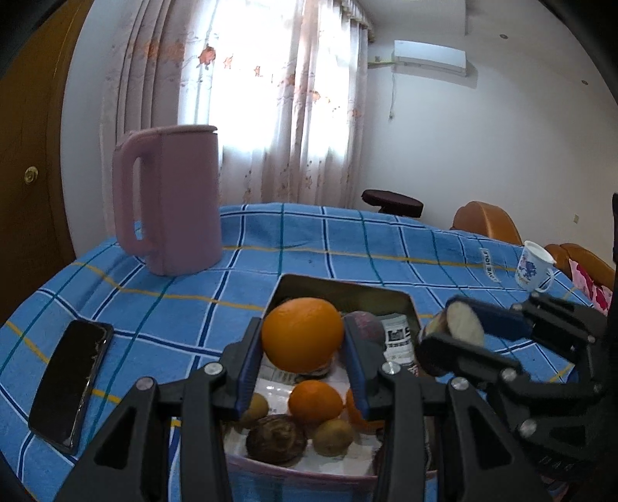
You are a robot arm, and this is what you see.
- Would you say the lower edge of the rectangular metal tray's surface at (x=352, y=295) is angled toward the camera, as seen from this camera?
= No.
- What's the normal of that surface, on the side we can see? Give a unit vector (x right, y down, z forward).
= x=-0.17, y=0.43, z=-0.89
